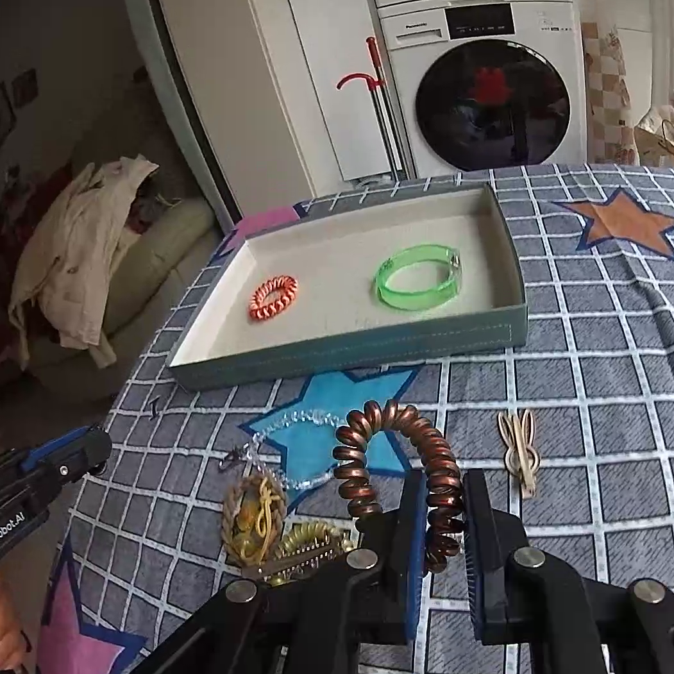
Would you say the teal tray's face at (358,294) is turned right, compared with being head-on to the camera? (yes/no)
No

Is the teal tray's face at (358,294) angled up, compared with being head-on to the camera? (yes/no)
Yes

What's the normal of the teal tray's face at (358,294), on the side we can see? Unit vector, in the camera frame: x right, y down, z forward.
(-0.35, -0.71, -0.62)

